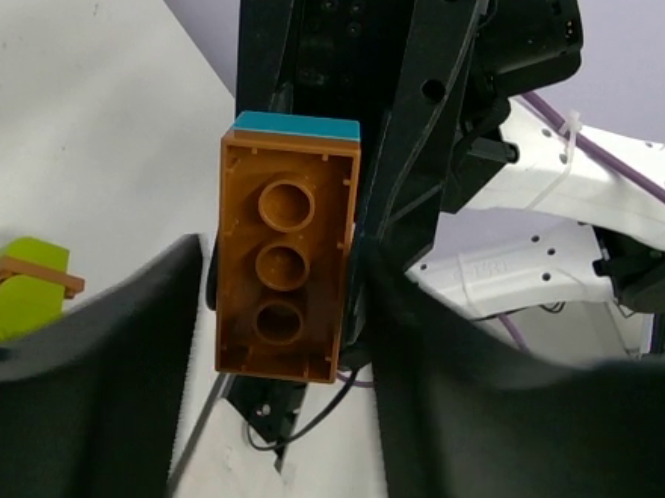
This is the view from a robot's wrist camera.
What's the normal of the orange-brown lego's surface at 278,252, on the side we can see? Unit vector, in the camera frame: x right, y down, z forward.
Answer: [-0.02, 0.34, -0.94]
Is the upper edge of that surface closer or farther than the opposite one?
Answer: Closer.
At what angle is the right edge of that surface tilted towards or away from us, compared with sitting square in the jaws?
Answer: 3 degrees towards.
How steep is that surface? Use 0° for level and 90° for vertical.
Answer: 71 degrees.
